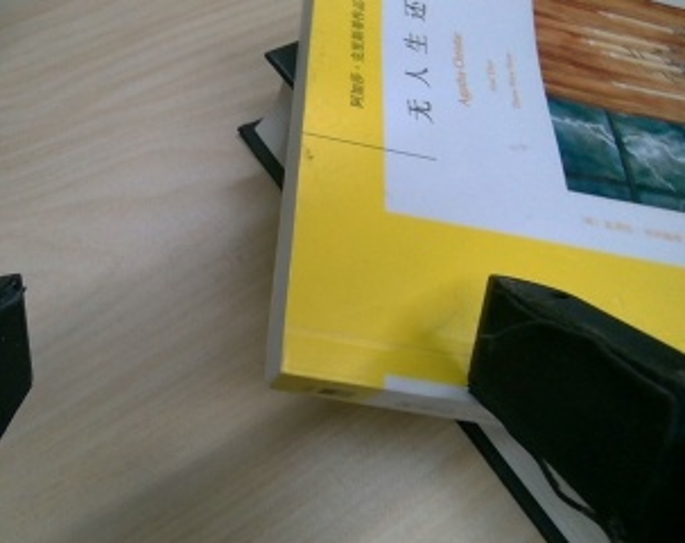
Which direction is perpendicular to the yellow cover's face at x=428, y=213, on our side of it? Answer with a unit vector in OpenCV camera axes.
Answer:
[0.36, -0.39, -0.85]
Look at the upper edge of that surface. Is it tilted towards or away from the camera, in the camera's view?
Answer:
Away from the camera.
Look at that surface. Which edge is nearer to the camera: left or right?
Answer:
The left edge.
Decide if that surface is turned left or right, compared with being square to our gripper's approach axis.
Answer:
Right.
